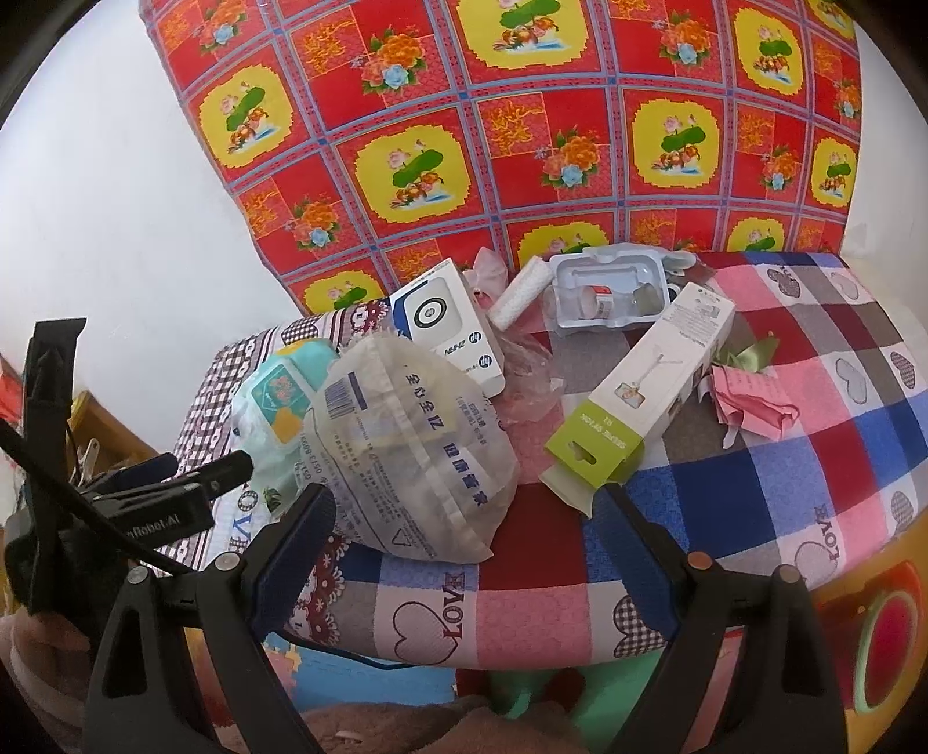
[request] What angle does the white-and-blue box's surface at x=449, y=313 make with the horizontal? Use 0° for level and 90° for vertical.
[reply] 16 deg
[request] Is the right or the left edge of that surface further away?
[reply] left
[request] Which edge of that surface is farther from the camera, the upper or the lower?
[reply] upper
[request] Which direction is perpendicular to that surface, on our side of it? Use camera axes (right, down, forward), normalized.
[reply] x=-0.40, y=-0.40, z=-0.82
